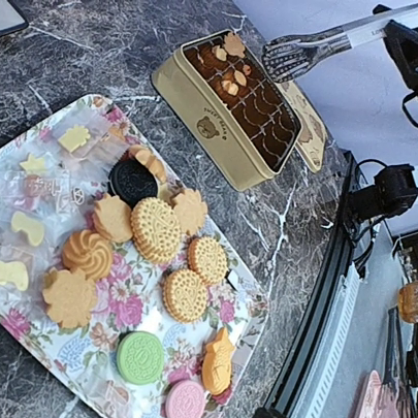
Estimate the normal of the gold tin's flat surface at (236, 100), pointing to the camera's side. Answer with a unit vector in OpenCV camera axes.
x=0.68, y=-0.30, z=-0.67
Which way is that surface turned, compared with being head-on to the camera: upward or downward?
Up
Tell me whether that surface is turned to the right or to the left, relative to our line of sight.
Right
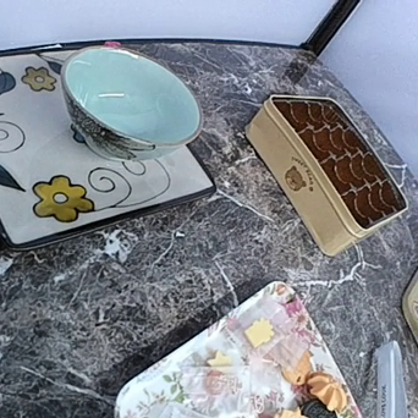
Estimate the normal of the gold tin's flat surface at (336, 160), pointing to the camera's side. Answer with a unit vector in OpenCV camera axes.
x=0.53, y=-0.55, z=-0.65
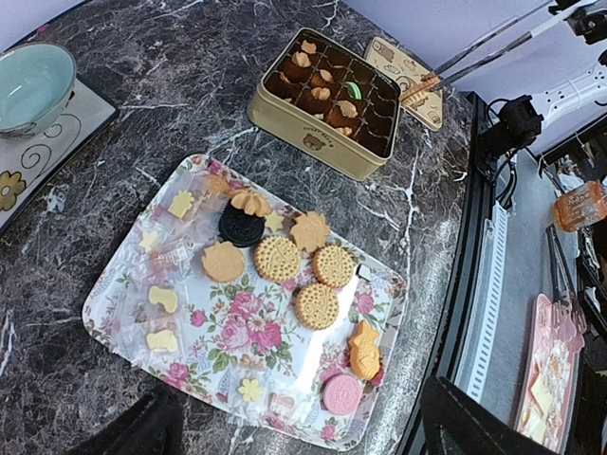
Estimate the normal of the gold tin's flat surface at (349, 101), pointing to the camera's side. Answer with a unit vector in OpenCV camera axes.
x=0.38, y=-0.32, z=-0.87
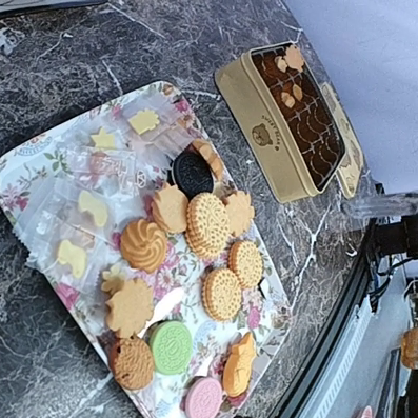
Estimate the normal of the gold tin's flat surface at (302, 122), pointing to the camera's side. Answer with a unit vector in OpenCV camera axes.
x=0.69, y=-0.22, z=-0.69
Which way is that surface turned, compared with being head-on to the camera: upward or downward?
Up
